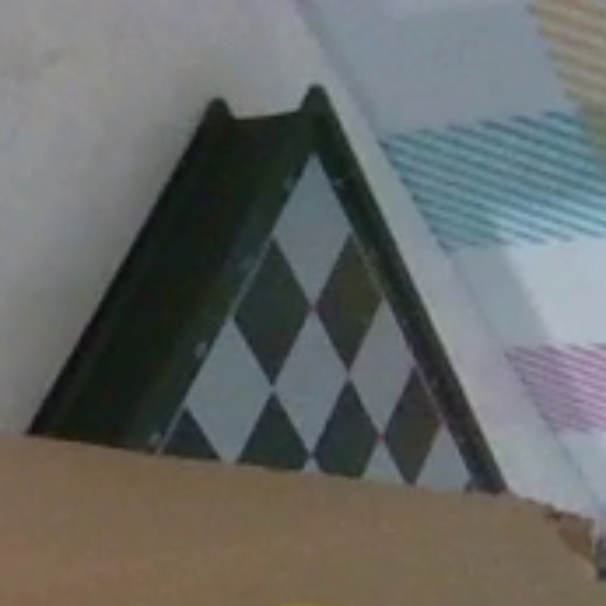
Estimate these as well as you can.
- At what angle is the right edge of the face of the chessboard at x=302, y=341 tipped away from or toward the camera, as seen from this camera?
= 62° away.
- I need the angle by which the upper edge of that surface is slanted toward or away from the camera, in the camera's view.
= 3° toward.
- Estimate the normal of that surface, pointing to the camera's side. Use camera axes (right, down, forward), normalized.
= (0.88, 0.01, -0.48)
